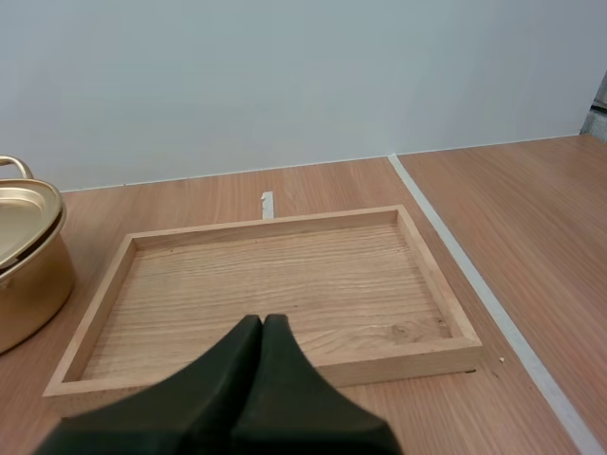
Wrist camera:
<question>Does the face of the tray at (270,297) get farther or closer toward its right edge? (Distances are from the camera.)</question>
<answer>closer</answer>
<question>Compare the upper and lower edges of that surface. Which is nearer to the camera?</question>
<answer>lower</answer>
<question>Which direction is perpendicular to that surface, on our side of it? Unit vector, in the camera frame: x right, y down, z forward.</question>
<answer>x=-0.08, y=-0.81, z=-0.59</answer>
